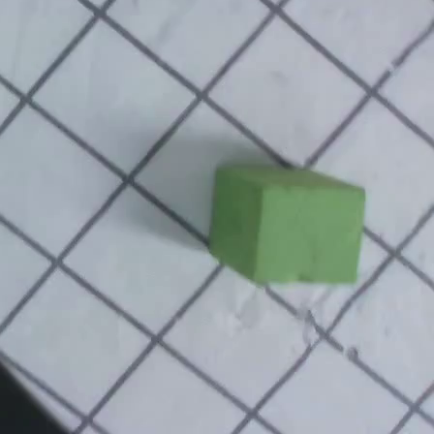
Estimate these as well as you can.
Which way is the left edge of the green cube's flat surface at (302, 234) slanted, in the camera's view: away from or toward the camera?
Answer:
Toward
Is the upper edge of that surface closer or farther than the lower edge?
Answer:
Closer
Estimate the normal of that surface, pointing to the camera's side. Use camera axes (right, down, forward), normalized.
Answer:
(0.39, 0.26, -0.88)
